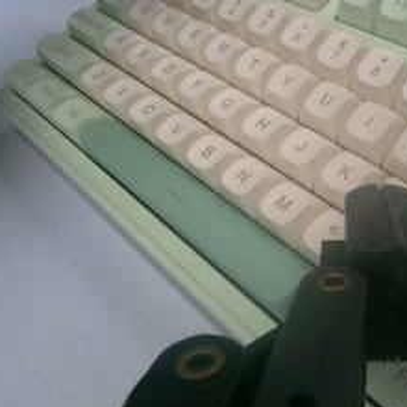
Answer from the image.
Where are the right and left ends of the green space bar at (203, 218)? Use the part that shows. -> (298, 299) and (91, 122)
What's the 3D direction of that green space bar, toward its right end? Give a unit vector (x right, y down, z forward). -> [0.56, 0.49, -0.67]
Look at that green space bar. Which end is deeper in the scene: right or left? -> the left end
